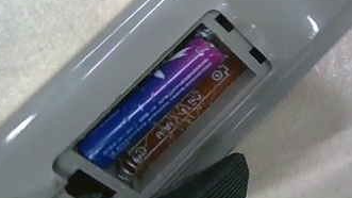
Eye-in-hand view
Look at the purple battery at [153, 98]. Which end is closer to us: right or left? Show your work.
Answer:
Ends: left [89, 160]; right [211, 42]
Axis, right to left (right, down, forward): x=-0.68, y=0.71, z=0.18
Result: Right
